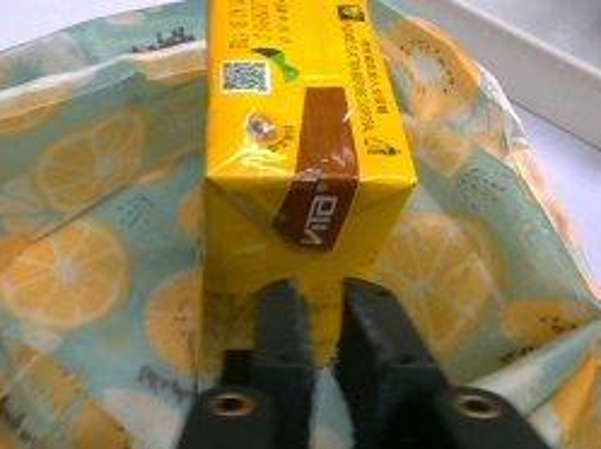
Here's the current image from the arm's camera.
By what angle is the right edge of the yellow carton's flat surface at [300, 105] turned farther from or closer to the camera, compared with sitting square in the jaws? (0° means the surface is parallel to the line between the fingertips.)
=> 7 deg farther from the camera.
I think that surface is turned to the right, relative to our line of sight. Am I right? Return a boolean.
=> True
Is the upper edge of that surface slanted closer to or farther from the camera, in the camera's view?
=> Farther from the camera.
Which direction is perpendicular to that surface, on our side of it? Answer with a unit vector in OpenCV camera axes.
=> [0.17, -0.59, -0.79]
